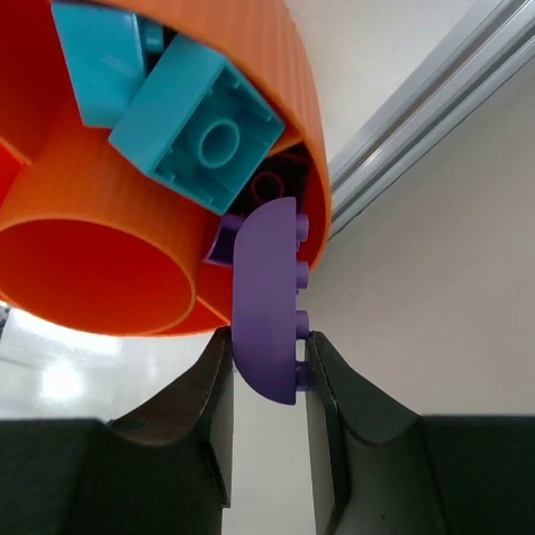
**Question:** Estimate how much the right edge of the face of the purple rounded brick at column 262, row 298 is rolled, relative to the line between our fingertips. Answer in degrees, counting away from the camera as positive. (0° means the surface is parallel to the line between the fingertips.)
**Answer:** -1

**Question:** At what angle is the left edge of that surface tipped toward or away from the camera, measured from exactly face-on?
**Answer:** away from the camera by 3 deg

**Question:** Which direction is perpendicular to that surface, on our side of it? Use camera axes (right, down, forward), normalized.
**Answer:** [-0.04, -0.05, -1.00]

